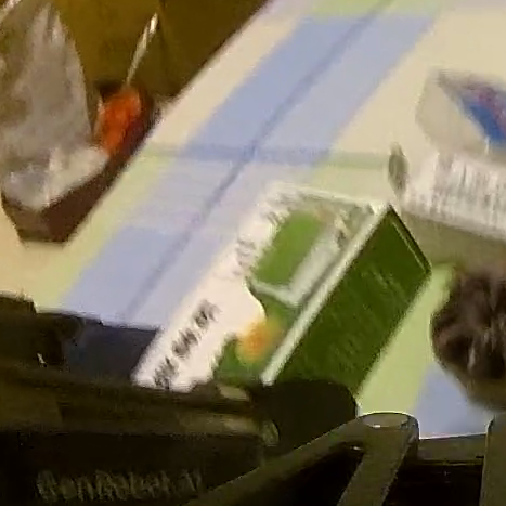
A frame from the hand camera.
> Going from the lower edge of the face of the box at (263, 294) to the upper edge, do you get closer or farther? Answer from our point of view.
Farther.
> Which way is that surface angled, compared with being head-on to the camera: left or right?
Left.
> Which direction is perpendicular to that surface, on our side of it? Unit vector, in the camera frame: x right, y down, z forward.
(-0.51, -0.64, -0.57)
